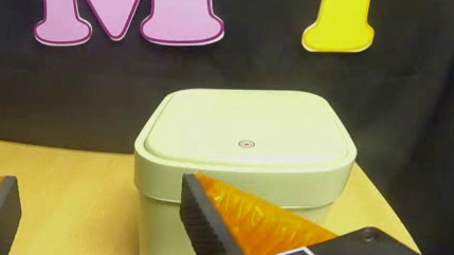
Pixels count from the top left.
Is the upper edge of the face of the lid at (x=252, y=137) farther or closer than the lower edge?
farther

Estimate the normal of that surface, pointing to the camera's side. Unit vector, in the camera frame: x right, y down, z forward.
(0.05, -0.89, -0.45)

